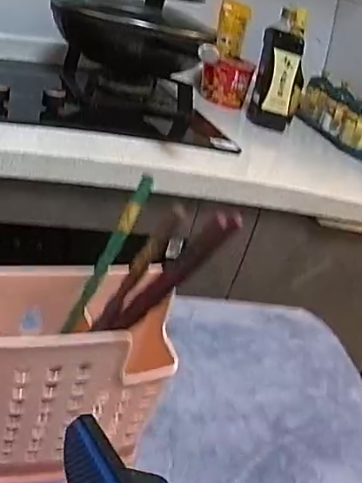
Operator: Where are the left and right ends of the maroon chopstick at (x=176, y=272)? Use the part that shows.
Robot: (x=112, y=331) and (x=237, y=211)
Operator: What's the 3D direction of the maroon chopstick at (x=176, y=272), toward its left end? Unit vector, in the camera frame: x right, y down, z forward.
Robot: x=-0.67, y=0.64, z=0.39
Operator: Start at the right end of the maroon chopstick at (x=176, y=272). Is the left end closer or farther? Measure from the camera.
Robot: Farther.
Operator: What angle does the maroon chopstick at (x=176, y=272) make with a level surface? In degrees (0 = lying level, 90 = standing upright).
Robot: 64°.
